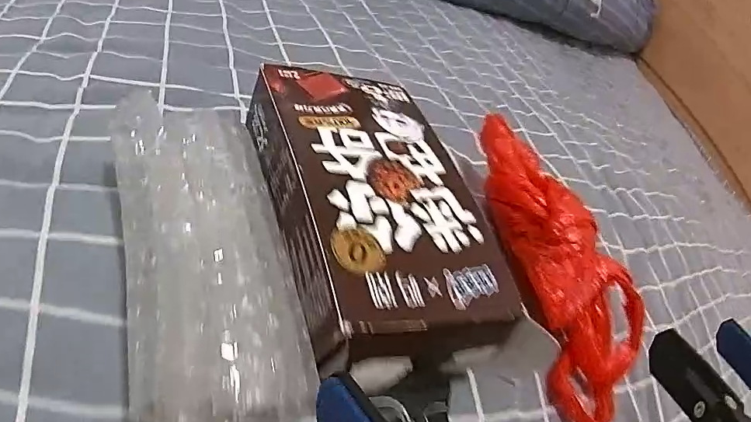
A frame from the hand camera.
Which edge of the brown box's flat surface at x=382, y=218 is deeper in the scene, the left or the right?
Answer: the right edge
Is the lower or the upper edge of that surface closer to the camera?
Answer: the lower edge
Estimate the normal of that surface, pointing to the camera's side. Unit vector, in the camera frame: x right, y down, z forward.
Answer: (0.41, -0.65, -0.64)
